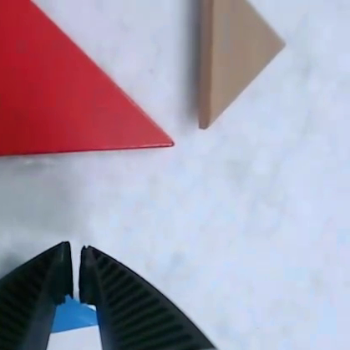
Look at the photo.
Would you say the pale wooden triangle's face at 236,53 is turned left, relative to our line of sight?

No.

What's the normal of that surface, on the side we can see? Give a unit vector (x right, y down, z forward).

(0.29, 0.17, -0.94)

